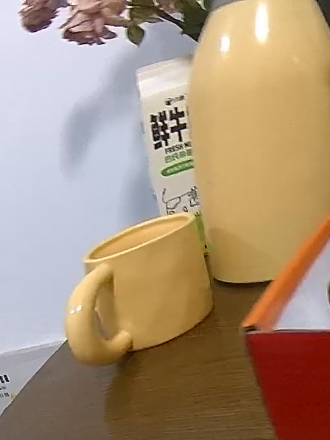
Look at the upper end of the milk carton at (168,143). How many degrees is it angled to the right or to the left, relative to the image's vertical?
7 deg left
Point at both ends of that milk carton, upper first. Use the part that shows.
(160,61) and (181,224)
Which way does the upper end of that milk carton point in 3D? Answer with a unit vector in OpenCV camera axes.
[-0.26, -0.96, -0.11]
